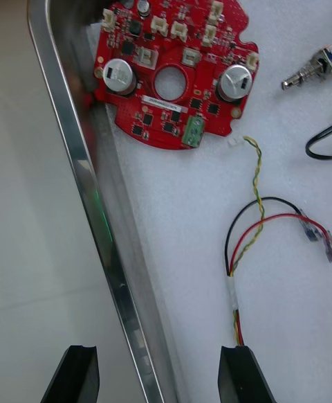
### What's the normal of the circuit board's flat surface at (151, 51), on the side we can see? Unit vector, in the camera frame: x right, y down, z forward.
x=-0.05, y=0.26, z=-0.96

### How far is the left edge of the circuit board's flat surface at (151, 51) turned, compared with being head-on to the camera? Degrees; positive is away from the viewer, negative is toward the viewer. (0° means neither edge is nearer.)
6

